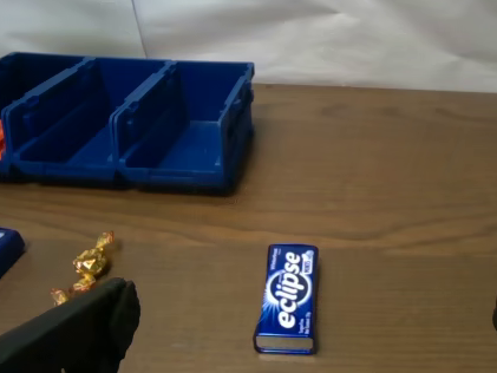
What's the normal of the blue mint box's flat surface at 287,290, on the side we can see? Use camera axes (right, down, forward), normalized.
x=-0.08, y=-0.77, z=-0.63
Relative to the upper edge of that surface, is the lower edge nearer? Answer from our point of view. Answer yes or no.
Yes
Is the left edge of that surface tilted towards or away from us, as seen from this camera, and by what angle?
2 deg away from us
